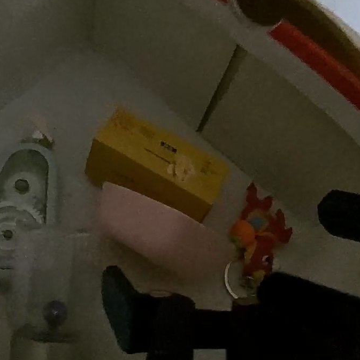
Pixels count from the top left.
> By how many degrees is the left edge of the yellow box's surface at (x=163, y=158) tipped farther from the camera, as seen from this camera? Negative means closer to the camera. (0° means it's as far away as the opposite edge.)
-18
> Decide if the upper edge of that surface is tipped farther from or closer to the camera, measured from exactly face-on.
Farther
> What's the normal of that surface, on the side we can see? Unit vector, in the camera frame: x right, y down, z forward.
(0.30, -0.50, -0.81)
